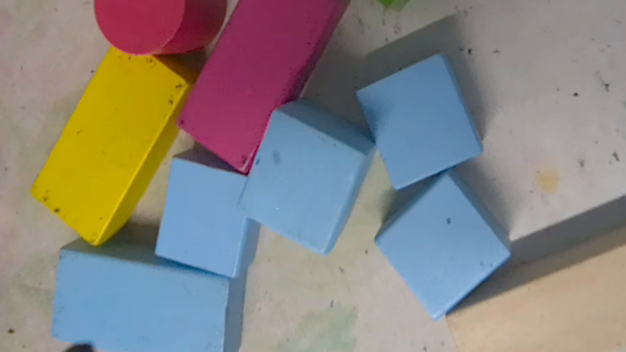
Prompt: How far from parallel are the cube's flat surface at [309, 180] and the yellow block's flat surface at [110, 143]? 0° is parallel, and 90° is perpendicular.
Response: 4°

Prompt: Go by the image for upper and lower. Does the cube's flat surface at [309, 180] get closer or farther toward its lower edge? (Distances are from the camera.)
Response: farther

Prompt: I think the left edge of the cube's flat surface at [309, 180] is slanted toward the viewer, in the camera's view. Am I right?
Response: no

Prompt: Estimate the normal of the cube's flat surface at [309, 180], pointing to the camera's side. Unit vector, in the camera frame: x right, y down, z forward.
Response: (-0.22, 0.22, -0.95)

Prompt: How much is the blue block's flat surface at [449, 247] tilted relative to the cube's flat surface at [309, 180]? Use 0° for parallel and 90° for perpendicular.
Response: 1°

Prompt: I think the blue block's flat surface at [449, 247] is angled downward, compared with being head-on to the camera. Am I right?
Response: yes

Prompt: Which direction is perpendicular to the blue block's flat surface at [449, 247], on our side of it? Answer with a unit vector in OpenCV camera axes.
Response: (-0.25, 0.22, -0.94)

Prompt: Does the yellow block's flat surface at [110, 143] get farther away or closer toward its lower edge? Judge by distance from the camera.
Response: farther away

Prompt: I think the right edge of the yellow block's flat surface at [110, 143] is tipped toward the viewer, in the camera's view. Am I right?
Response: yes

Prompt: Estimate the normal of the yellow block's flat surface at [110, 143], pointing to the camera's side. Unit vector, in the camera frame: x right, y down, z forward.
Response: (-0.27, 0.19, -0.94)

